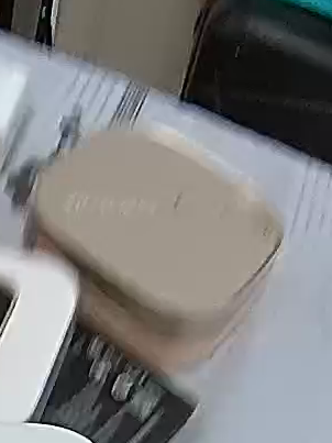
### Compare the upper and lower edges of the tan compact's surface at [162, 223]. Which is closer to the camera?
Lower.

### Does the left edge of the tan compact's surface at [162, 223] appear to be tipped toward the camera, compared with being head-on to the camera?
Yep.

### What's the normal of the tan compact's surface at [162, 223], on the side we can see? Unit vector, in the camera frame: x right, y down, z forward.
x=0.28, y=-0.71, z=-0.65

